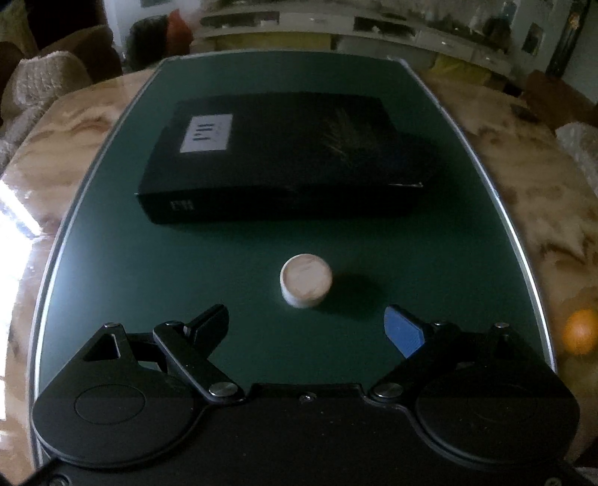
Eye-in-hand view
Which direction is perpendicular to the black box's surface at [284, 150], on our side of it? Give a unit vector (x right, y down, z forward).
(0.05, -0.50, -0.86)
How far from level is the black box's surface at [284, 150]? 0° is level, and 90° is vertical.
1°
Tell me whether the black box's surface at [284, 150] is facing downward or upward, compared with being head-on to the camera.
Up
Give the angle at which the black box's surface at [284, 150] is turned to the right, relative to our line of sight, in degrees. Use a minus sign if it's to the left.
1
